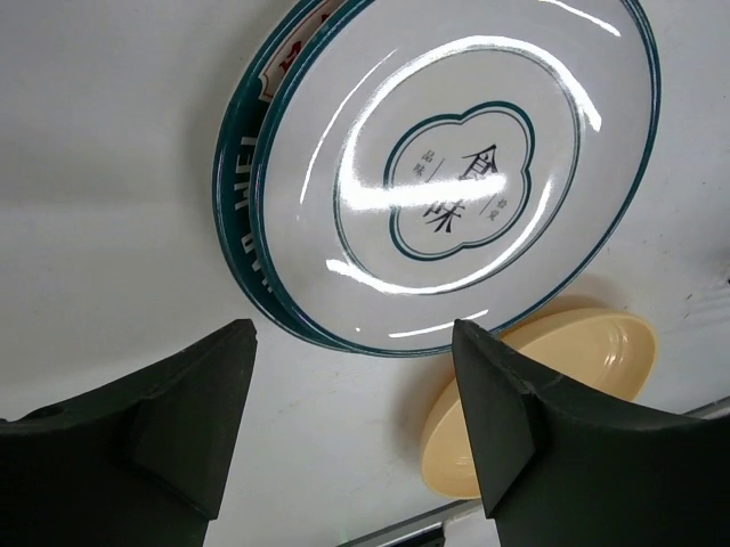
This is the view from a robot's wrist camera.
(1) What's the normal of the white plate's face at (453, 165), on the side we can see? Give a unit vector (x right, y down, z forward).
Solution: x=0.36, y=0.54, z=-0.76
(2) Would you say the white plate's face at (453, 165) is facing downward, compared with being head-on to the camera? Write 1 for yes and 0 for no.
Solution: 1
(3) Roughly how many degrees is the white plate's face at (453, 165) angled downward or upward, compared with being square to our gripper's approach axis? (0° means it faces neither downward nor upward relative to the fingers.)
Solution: upward by 14°
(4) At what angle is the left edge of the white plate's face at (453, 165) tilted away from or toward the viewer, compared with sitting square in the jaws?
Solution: toward the viewer by 21°
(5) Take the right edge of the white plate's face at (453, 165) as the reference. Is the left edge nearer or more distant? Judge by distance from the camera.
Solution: nearer
